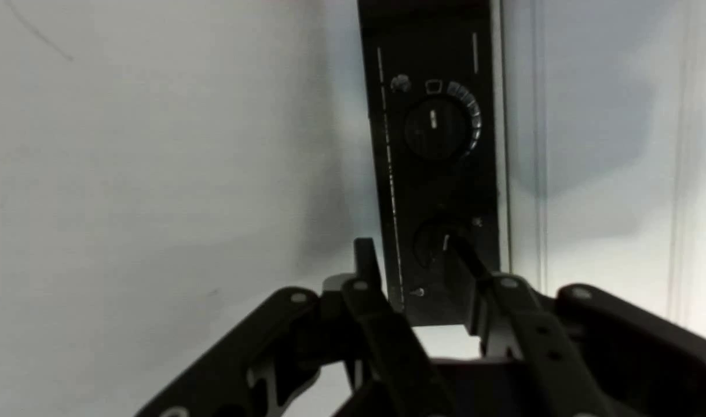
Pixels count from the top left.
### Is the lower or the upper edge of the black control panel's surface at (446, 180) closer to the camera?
Upper.

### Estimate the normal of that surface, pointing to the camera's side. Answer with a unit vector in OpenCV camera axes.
x=-0.09, y=0.22, z=-0.97

